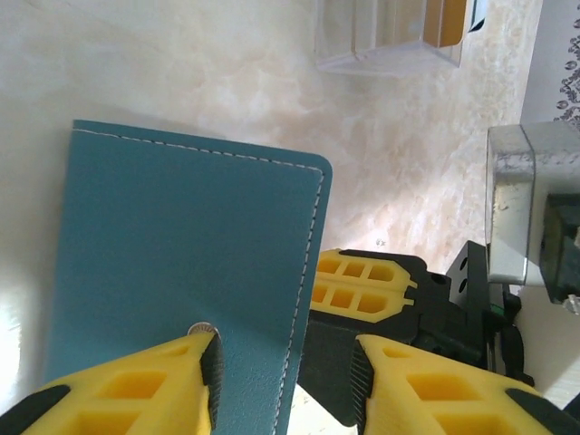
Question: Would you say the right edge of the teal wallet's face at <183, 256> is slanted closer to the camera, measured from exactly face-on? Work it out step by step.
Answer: Normal (right, down, forward): x=-0.18, y=0.05, z=-0.98
Result: yes

